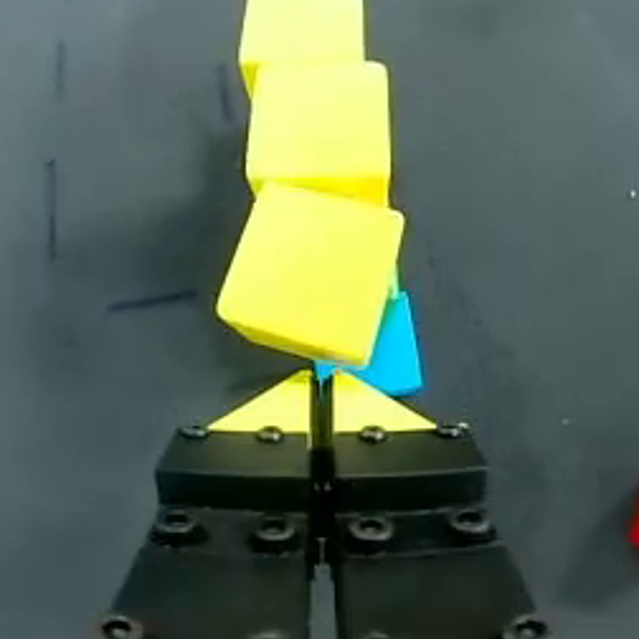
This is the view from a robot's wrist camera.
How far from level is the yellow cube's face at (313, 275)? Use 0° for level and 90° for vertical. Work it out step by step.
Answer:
Normal (right, down, forward): [-0.01, -0.11, -0.99]
Up: [-0.06, -0.18, -0.98]
Result: 4°
